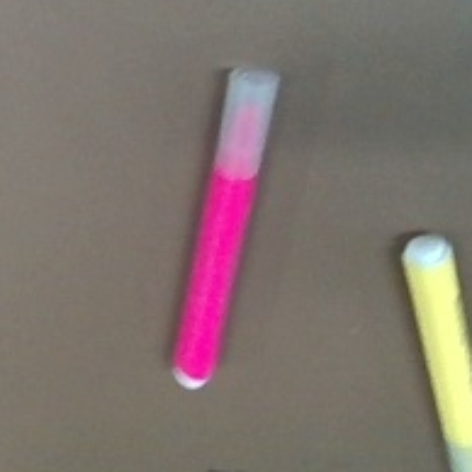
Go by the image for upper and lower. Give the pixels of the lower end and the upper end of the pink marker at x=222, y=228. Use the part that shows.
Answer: x=188, y=387 and x=256, y=69
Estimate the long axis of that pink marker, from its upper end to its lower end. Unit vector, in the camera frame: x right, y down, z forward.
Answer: [-0.19, 0.84, 0.51]
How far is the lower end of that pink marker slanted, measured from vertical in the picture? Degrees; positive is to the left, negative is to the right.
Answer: 12
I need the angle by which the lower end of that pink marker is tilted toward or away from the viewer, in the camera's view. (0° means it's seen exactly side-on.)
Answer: 31° away
